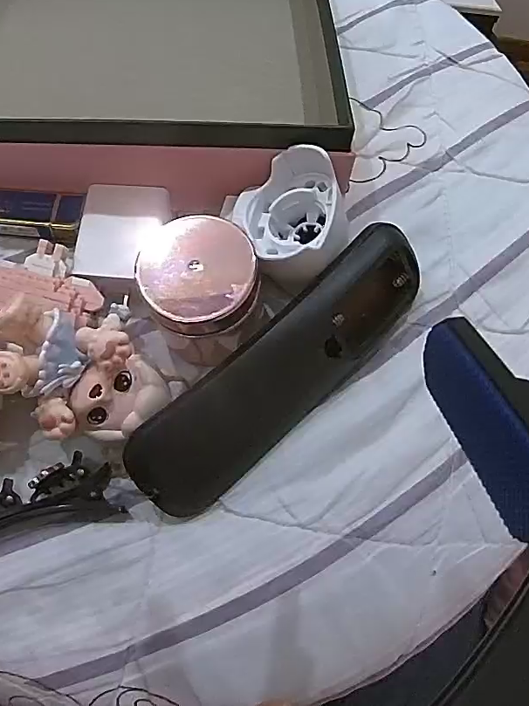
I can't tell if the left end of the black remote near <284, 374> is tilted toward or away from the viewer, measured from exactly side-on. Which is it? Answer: Toward.
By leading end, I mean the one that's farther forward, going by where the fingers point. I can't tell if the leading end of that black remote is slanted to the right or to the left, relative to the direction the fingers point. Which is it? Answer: Right.
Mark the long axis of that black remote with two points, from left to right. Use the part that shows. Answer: <145, 495> and <411, 241>
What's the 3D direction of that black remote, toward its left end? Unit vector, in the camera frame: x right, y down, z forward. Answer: x=-0.70, y=0.66, z=-0.27
